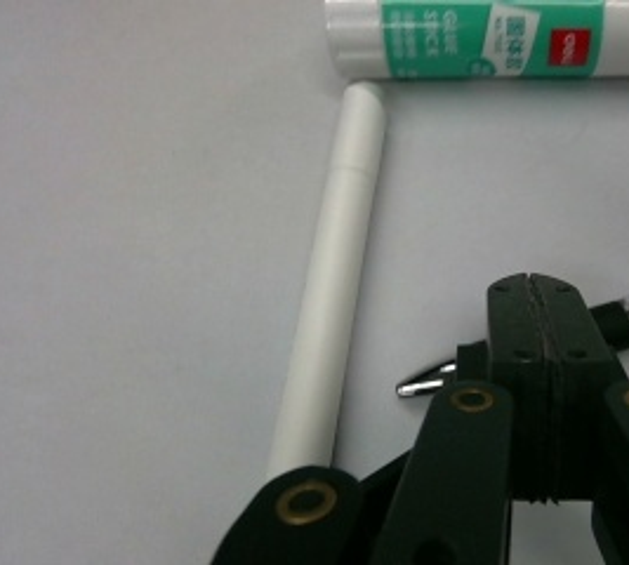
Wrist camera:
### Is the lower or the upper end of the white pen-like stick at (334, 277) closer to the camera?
lower

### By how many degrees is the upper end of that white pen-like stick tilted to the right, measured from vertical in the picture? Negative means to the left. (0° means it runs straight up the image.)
10

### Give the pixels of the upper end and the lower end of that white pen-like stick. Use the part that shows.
(368, 82) and (300, 478)

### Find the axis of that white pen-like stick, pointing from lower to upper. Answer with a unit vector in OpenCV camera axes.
[0.17, -0.95, 0.26]

